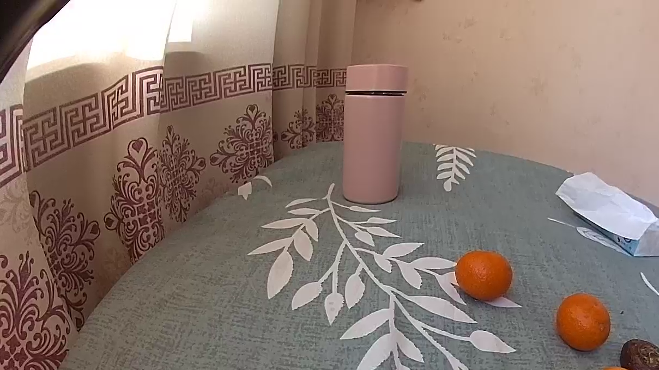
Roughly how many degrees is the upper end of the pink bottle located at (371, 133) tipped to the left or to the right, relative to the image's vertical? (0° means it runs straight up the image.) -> 3 degrees right
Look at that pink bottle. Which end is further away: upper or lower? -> lower
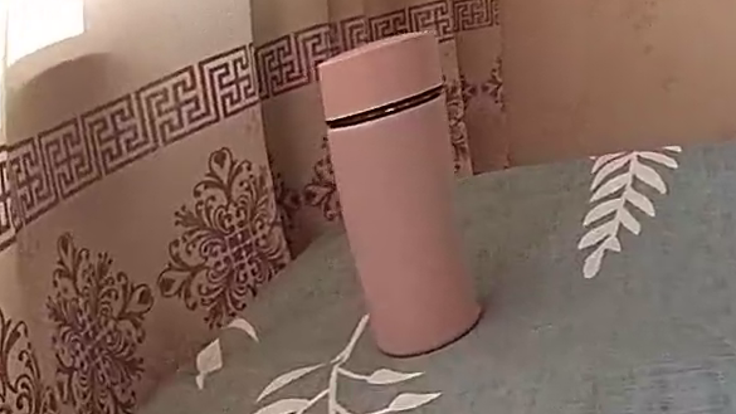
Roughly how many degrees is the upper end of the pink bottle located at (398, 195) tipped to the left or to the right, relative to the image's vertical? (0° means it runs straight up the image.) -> 10 degrees left
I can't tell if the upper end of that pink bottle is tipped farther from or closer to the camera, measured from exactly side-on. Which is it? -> closer
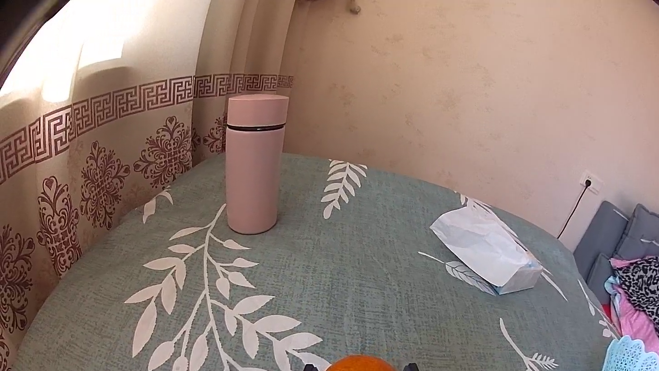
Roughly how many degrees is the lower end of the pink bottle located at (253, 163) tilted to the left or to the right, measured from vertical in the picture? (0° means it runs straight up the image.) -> 1 degree left
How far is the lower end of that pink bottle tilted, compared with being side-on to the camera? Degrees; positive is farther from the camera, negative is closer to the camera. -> 21
